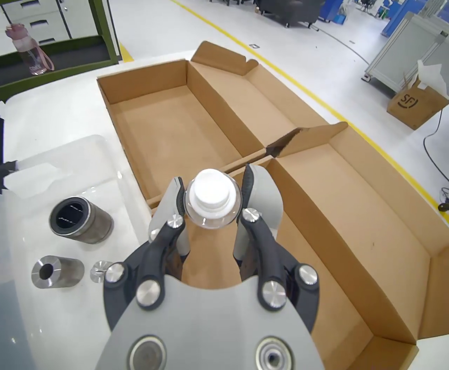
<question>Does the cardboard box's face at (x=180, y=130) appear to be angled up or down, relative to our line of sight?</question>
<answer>up</answer>
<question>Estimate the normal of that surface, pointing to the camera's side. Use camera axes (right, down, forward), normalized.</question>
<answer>x=0.12, y=-0.44, z=-0.89</answer>
